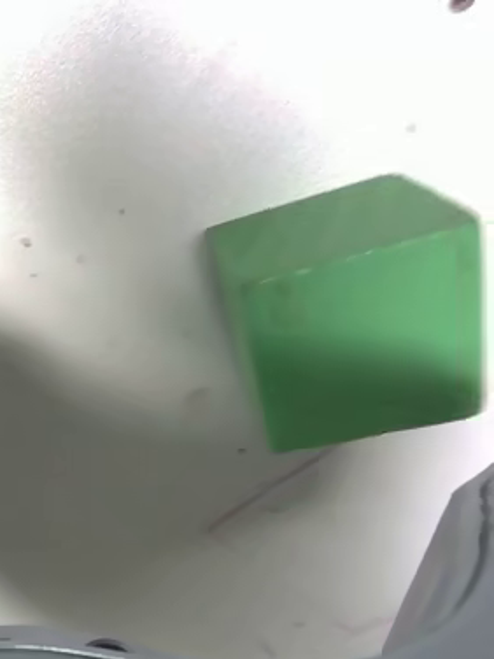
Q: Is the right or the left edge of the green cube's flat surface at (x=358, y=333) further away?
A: Right
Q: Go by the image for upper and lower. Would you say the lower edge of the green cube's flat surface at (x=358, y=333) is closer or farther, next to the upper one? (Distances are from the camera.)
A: Farther
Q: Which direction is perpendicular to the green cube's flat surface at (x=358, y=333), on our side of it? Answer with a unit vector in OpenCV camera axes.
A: [0.17, 0.38, -0.91]
